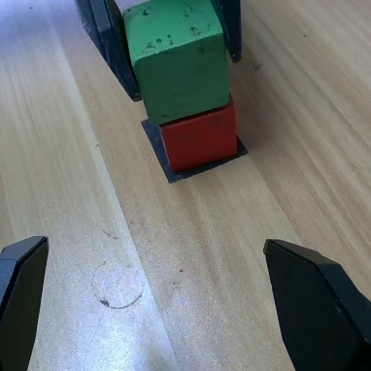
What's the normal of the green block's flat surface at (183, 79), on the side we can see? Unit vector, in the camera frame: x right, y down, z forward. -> [0.18, 0.78, -0.60]
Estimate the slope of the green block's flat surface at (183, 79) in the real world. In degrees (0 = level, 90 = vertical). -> 87 degrees
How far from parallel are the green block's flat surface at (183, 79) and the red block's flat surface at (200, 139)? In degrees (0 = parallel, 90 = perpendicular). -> 2 degrees
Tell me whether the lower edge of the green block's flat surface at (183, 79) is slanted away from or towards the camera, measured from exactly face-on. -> away
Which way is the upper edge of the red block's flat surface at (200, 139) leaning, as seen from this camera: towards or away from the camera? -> towards
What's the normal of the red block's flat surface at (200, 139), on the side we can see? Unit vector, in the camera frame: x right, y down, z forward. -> [0.21, 0.78, -0.59]
